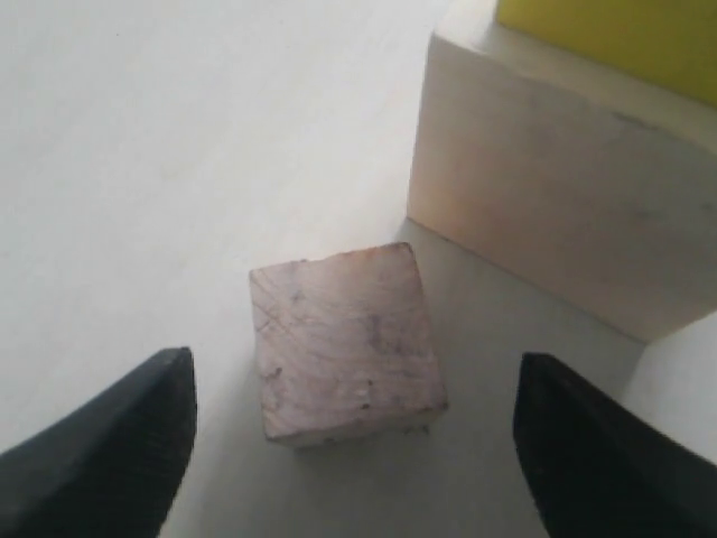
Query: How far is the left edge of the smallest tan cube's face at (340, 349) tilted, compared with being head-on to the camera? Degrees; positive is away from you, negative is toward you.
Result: 3
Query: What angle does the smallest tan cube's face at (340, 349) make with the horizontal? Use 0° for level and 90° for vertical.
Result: 0 deg
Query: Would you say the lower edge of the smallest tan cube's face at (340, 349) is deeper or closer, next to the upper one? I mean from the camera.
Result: closer
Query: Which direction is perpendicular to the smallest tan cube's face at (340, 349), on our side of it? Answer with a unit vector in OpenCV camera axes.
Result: x=-0.02, y=-0.36, z=-0.93
